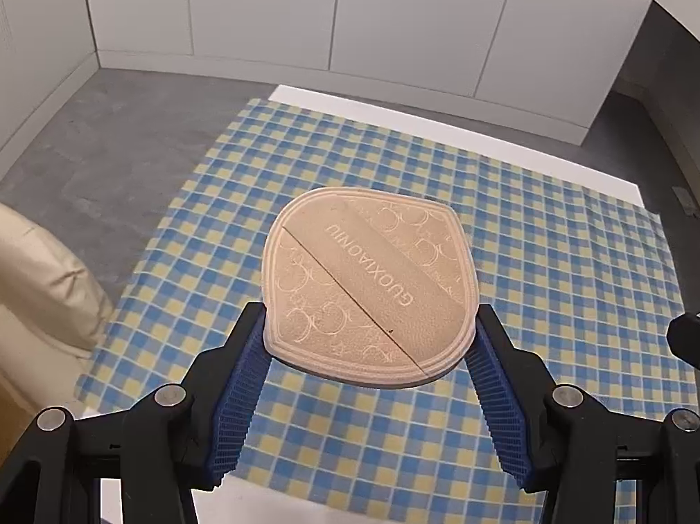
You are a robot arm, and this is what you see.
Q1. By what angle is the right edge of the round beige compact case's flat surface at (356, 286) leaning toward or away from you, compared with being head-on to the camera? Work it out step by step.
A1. Normal (right, down, forward): [-0.05, -0.47, -0.88]
Result: 2° toward me

